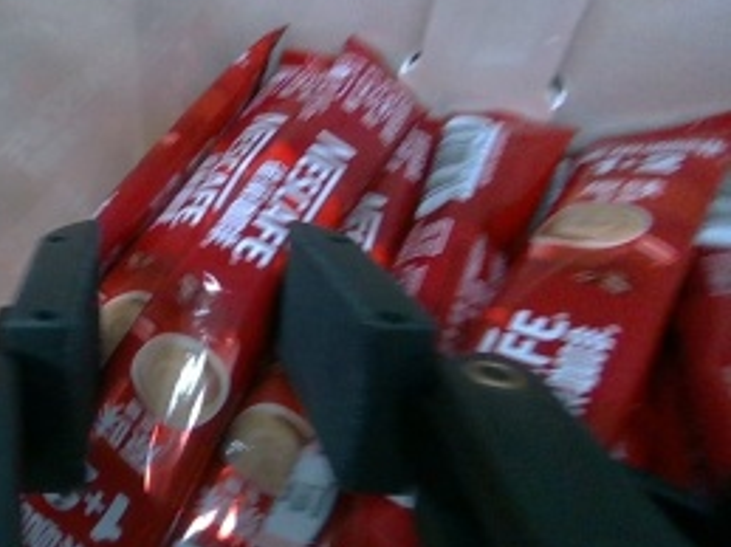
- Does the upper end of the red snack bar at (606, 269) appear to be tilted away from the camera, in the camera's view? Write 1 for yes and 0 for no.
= 1
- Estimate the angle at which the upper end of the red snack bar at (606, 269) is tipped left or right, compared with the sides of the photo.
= right by 24 deg
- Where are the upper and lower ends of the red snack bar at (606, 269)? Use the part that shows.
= (677, 107) and (541, 416)
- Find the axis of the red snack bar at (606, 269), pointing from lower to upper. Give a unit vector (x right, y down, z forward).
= [0.44, -0.76, 0.49]
